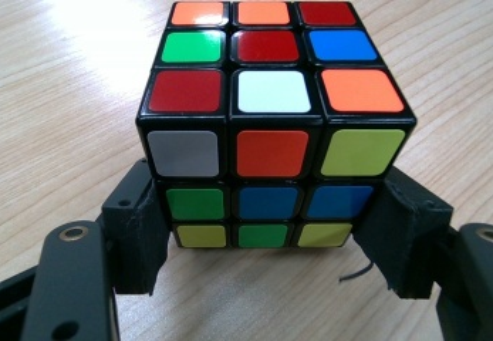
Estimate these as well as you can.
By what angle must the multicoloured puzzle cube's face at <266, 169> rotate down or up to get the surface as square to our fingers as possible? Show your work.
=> Normal (right, down, forward): x=0.02, y=0.71, z=-0.70
Fingers: x=-0.05, y=-0.32, z=0.95
Result: turn it up by 27 degrees
